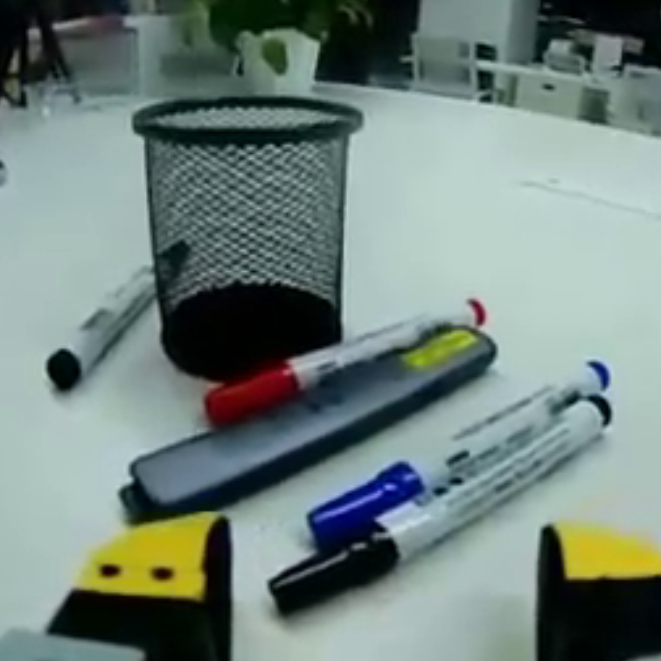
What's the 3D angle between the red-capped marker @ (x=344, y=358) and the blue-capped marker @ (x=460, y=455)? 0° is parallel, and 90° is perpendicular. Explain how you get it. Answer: Ends: right (x=481, y=302); left (x=205, y=410)
Axis, left to right (right, down, forward): x=0.83, y=-0.30, z=0.47
Other ends: right (x=606, y=367); left (x=308, y=530)
Other axis, left to right: x=0.85, y=-0.27, z=0.45
Result: 2°.
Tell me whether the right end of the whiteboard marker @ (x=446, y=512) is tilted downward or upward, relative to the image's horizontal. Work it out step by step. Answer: Ends: right (x=610, y=407); left (x=272, y=599)
Result: Up.
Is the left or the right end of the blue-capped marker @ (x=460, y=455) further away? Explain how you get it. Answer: Ends: right (x=606, y=367); left (x=308, y=530)
Axis, left to right (right, down, forward): x=0.85, y=-0.27, z=0.45
Result: Right.
